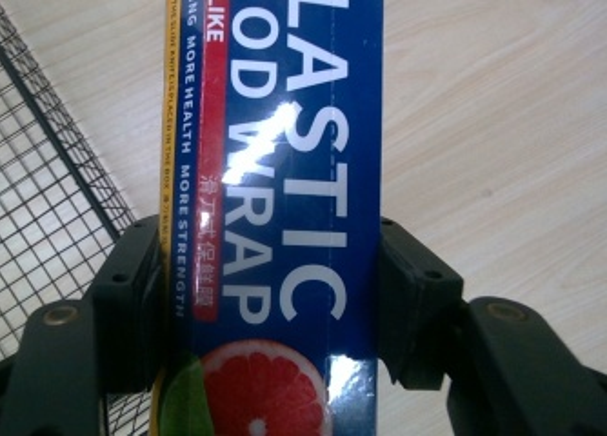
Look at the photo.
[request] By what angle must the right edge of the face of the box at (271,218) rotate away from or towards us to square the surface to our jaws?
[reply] Turn it towards us by 5 deg.
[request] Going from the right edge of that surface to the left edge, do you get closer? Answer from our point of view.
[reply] Yes.
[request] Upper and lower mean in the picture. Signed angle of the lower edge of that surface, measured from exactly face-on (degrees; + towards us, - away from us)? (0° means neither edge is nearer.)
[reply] 4
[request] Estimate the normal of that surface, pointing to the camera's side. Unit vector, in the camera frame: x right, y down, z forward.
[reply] (0.28, -0.07, -0.96)
